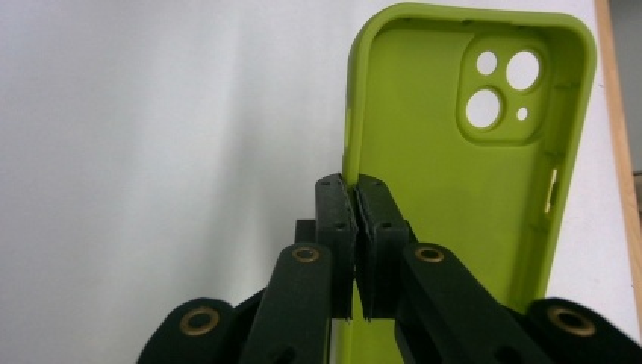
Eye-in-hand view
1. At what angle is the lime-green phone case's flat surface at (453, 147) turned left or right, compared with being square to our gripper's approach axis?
Left by 3°
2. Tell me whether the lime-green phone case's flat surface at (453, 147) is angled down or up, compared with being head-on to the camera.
Down
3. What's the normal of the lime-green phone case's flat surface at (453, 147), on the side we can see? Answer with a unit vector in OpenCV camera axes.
x=-0.05, y=0.25, z=-0.97
